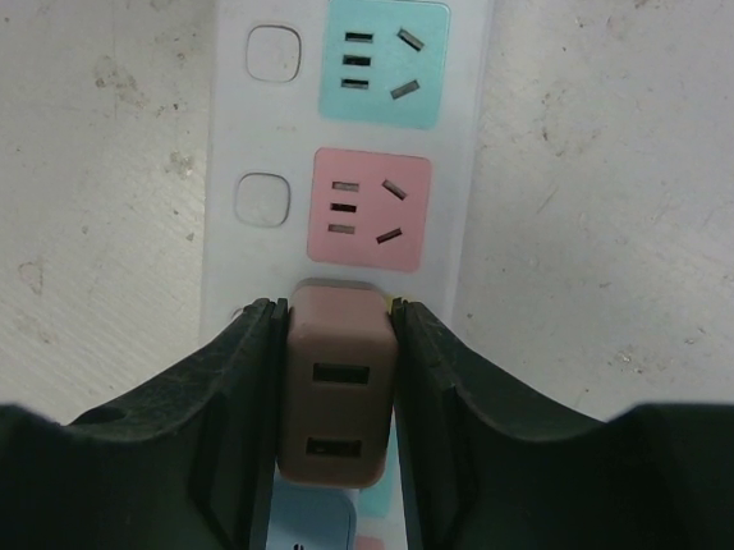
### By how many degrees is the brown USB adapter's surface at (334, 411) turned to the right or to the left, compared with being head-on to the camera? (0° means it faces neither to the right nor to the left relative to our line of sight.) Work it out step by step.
Normal (right, down, forward): x=0.06, y=0.24, z=-0.97
Result: 0 deg.

